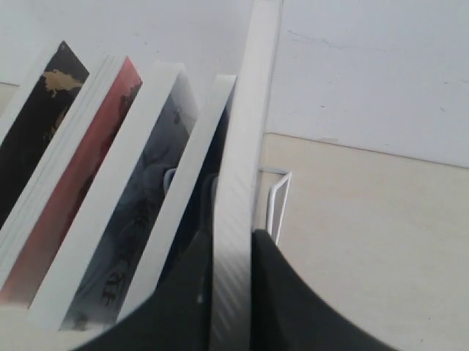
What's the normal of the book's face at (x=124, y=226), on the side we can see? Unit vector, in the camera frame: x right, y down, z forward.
(0.94, 0.17, -0.28)
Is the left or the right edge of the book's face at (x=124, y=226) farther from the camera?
right
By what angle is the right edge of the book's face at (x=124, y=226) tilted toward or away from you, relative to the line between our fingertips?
70 degrees away
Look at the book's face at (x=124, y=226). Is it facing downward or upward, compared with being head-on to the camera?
down
